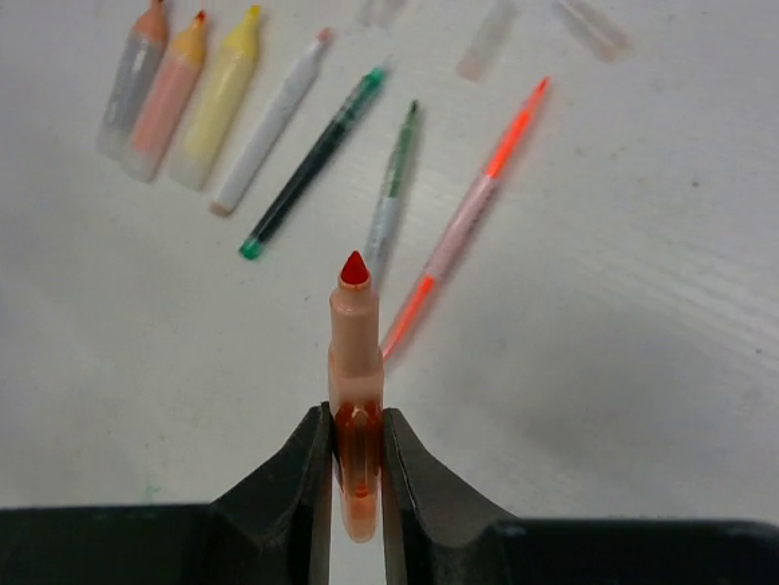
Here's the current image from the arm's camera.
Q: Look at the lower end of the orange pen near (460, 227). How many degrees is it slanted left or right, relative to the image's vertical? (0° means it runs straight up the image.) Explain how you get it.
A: Ends: lower (384, 358); upper (547, 77)
Result: Left by 30°
